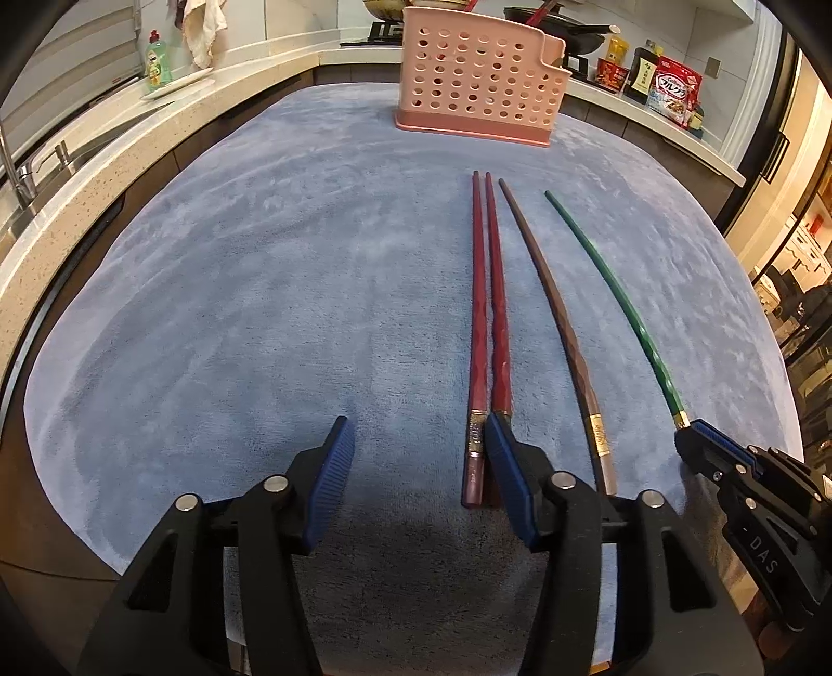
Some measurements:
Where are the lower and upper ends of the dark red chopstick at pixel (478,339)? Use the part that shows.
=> (470,506) and (475,171)
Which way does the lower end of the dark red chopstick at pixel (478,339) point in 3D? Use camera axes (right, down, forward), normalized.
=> x=-0.12, y=0.83, z=-0.54
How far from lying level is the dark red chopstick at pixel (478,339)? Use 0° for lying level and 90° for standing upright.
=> 0 degrees
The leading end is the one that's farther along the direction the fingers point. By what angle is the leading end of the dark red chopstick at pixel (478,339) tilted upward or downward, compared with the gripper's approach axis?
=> 42 degrees up
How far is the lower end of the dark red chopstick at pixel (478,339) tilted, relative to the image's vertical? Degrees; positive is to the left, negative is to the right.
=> 1
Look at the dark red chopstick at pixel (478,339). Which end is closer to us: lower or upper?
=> lower
